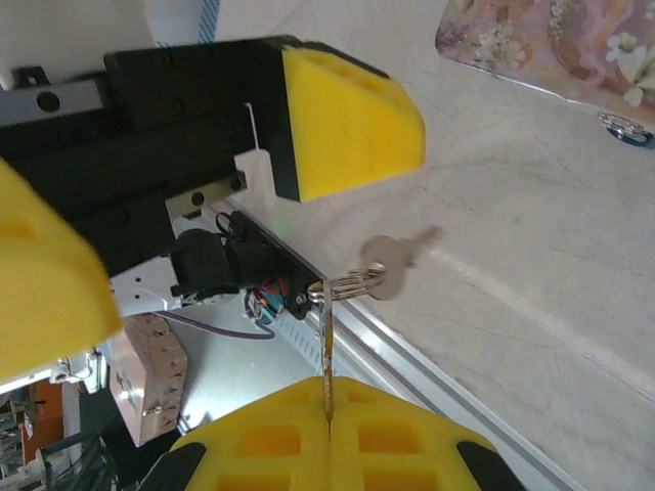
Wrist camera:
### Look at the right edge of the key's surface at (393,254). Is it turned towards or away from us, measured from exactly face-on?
Towards us

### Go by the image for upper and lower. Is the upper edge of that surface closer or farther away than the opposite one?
Closer

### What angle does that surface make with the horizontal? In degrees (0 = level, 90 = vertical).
1°

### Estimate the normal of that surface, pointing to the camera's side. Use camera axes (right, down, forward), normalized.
(-0.71, 0.11, -0.70)

